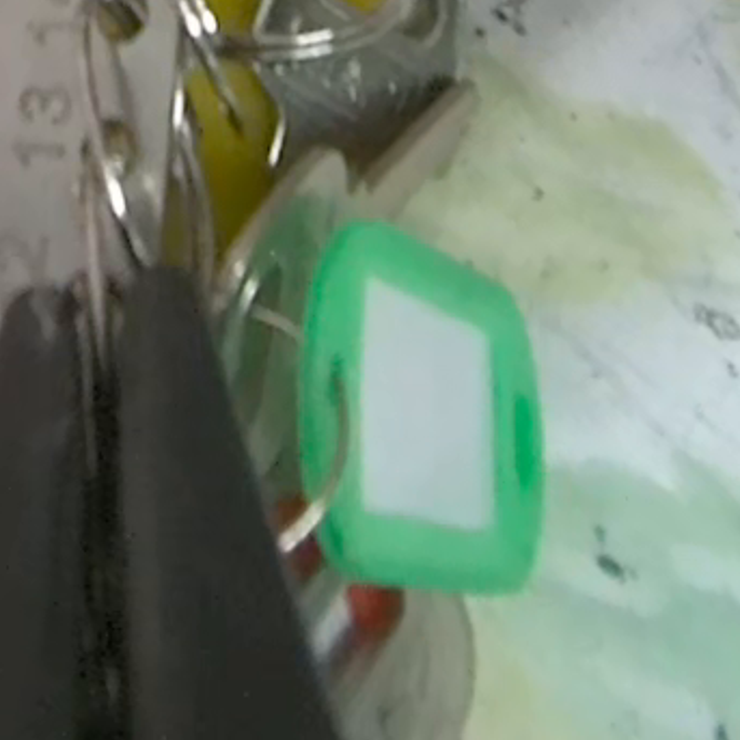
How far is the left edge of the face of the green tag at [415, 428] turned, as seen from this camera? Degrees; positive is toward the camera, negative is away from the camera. 35
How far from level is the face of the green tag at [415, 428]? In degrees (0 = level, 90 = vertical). 18°.
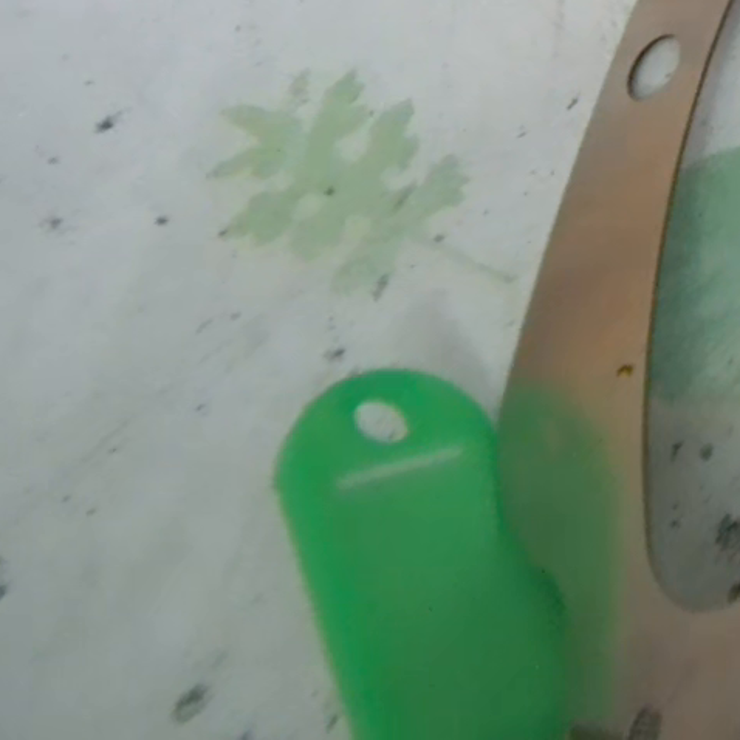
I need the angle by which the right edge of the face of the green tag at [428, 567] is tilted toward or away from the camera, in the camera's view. Away from the camera by 25°.
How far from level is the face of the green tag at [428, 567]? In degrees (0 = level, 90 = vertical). 56°.
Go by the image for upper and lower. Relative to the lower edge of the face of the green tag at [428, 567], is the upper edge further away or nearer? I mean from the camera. Further away.
